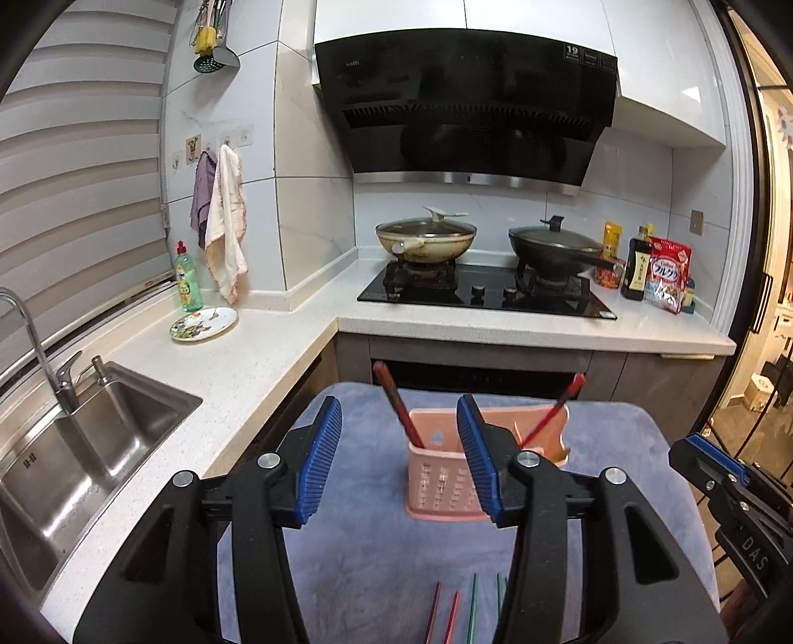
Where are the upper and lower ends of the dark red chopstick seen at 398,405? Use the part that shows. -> 376,360 and 420,449
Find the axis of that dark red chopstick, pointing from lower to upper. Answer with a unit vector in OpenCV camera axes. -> x=-0.35, y=-0.85, z=-0.39
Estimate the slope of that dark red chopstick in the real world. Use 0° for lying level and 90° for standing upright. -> 70°
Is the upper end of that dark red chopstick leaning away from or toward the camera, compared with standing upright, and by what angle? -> 1° away
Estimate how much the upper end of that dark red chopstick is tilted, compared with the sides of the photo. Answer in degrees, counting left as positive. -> 26
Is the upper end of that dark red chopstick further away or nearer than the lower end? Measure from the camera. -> nearer
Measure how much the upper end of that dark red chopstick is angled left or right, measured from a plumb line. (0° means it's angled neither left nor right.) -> 20° left
